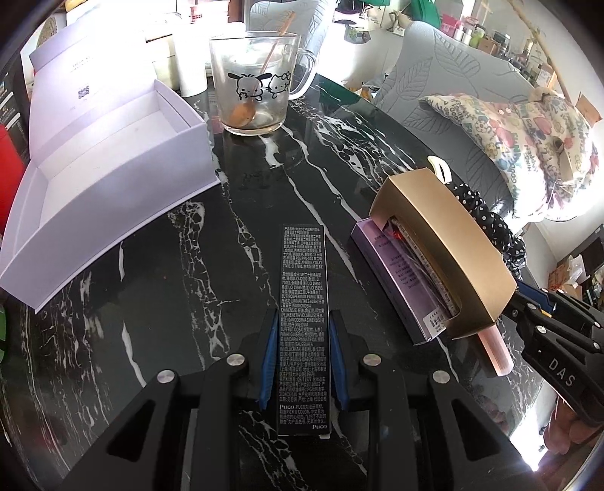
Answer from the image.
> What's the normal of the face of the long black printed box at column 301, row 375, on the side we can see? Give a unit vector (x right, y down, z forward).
x=0.00, y=-0.47, z=-0.88
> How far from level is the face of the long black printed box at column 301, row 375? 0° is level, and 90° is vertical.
7°
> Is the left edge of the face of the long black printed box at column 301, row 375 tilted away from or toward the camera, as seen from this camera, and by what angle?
0°
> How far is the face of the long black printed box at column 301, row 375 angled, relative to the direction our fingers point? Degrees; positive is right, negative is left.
-1
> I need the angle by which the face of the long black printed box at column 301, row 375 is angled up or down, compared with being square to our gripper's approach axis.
41° up
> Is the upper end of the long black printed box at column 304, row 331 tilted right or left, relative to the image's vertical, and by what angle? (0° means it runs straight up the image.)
0°
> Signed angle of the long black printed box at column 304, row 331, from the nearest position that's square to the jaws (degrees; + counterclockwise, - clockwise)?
-1
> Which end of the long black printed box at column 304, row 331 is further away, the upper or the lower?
the upper end
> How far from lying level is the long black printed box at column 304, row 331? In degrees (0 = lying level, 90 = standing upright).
2°
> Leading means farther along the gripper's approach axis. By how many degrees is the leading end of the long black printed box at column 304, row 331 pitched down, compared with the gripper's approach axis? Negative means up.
-47
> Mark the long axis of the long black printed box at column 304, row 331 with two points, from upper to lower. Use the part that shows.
column 304, row 224 and column 303, row 435
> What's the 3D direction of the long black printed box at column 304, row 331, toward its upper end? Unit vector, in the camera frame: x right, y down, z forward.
x=0.00, y=-0.86, z=0.51
